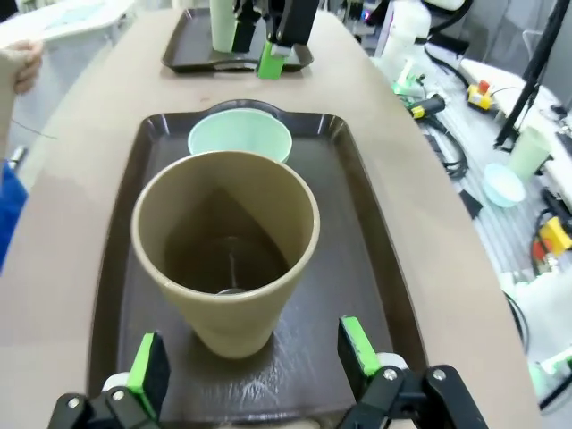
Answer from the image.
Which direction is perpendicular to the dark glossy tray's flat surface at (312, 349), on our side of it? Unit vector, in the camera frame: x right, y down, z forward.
(0.11, -0.62, -0.78)
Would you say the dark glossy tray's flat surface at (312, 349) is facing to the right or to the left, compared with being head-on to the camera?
to the right
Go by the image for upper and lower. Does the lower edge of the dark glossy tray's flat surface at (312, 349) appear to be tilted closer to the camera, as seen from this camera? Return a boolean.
true
